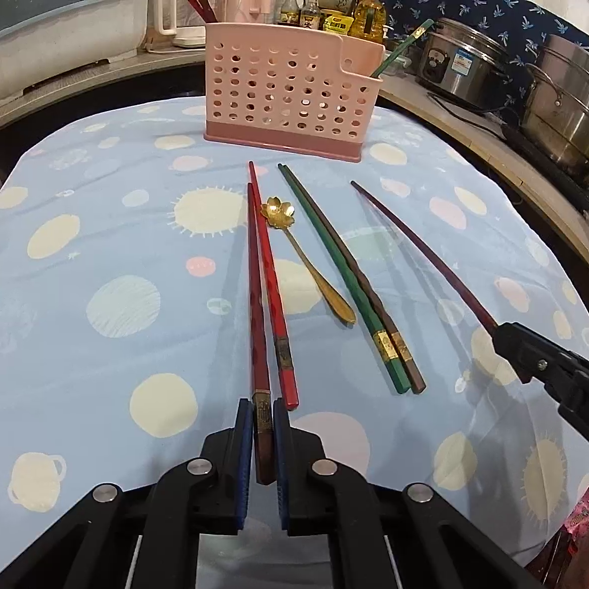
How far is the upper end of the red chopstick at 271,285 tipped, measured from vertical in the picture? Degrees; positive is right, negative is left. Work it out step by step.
Ends: upper 249,161; lower 292,410
Result: -10
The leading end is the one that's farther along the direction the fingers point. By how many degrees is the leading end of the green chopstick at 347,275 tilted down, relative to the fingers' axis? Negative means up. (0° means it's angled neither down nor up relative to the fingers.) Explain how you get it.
Ends: upper 278,164; lower 405,391
Axis, lower to upper (right, down, forward): x=-0.32, y=-0.77, z=0.55
Fingers: x=-0.11, y=-0.16, z=0.98
Result: -43
